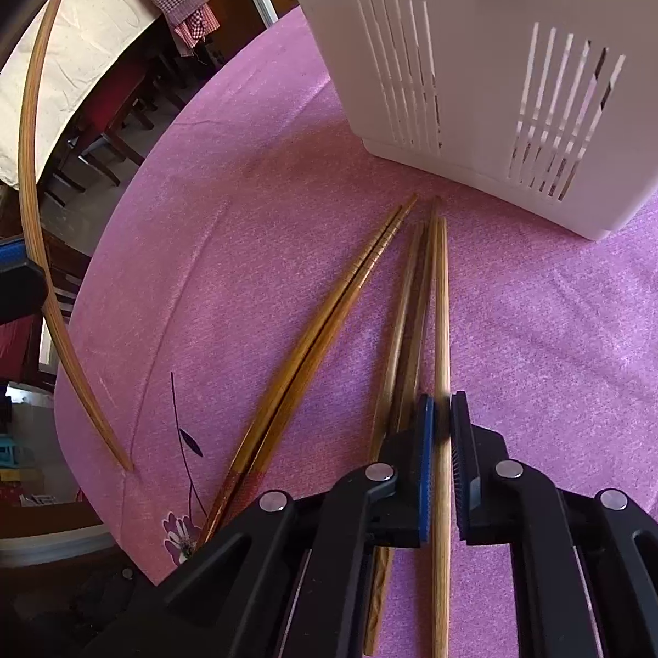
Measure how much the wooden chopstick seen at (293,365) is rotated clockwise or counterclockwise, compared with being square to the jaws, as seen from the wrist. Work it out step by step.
Ends: upper (410,191); lower (202,549)
Axis, lower to upper (right, down, forward): [0.54, -0.84, -0.02]
Fingers: [0.30, -0.27, 0.92]
Result: 34° CW
